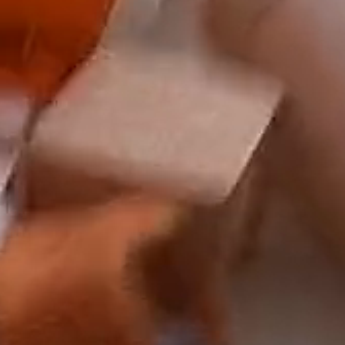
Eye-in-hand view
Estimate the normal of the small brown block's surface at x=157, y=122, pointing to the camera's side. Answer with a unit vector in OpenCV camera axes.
x=0.10, y=-0.79, z=-0.60

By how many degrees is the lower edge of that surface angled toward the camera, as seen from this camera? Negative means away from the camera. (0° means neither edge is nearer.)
55

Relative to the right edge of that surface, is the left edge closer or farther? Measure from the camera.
closer

